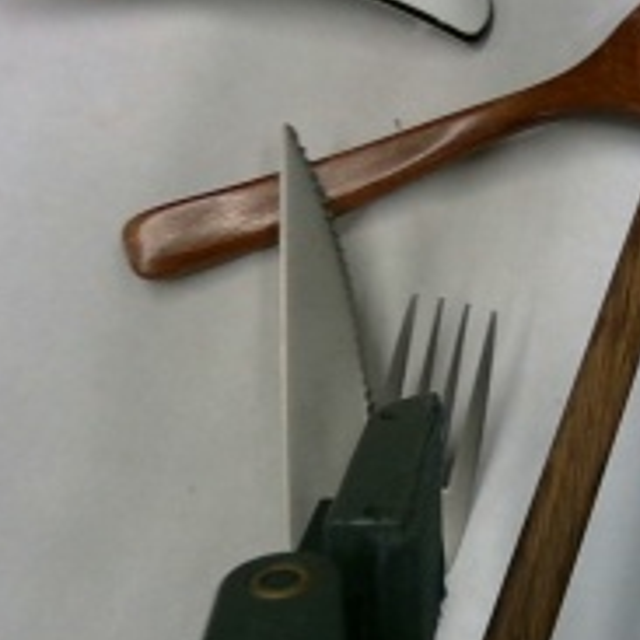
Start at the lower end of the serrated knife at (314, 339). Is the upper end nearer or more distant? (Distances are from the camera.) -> more distant
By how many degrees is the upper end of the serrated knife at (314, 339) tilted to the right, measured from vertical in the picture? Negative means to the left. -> -4
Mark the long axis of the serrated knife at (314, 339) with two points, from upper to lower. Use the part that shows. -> (300, 127) and (327, 541)
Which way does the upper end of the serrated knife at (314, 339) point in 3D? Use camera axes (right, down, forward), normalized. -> [-0.05, -0.96, 0.26]
